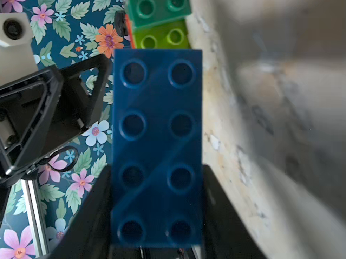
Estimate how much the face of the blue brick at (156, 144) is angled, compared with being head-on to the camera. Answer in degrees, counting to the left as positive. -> -1
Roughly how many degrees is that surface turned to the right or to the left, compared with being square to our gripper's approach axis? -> 0 deg.
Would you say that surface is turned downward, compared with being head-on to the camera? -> Yep.
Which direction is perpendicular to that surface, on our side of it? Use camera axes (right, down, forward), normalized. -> x=0.08, y=0.21, z=-0.97
